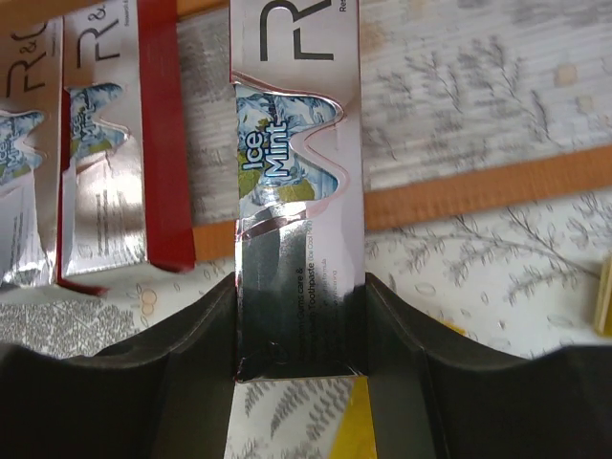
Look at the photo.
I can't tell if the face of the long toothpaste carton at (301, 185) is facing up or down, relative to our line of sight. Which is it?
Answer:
up
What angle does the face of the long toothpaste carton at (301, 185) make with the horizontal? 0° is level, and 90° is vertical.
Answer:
15°
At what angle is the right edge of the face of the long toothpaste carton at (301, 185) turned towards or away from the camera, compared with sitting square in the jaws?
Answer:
2° away from the camera
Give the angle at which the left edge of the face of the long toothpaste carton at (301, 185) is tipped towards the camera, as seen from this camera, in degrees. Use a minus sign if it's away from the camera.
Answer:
1
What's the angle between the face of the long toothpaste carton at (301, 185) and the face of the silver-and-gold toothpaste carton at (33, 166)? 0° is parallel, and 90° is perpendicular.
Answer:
15°
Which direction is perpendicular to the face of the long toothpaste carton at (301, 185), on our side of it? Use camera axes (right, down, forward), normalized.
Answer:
x=0.03, y=-0.08, z=-1.00
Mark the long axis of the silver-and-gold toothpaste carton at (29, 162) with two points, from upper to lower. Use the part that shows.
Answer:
(37, 11) and (22, 302)
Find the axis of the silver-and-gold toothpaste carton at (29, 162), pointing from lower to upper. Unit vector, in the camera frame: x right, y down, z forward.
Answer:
x=-0.13, y=-0.96, z=0.25
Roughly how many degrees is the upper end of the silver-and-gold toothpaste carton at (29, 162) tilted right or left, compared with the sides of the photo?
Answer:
3° right
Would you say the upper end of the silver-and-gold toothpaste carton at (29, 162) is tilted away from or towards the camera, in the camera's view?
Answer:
away from the camera
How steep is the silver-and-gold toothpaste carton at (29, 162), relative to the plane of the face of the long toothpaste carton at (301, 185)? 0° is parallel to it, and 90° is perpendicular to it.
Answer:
10°
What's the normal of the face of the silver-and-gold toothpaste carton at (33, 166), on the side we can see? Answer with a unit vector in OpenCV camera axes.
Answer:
x=-0.19, y=-0.22, z=-0.96
